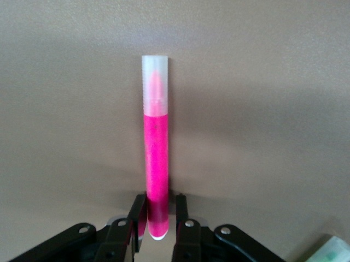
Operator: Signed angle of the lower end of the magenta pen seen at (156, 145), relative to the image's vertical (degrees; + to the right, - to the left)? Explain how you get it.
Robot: Ends: lower (159, 239); upper (154, 55)
Result: 2
